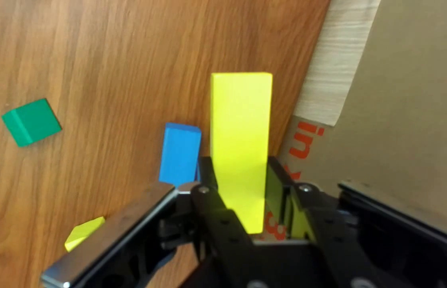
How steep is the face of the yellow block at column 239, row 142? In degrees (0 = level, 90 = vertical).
2 deg

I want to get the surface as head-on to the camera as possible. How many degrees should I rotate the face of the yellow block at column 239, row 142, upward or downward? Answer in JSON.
{"turn": "up", "degrees": 15}

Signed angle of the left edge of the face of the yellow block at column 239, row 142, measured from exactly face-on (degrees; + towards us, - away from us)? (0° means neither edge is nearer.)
11

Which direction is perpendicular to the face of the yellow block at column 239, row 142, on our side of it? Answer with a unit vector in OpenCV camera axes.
(0.14, 0.26, -0.96)

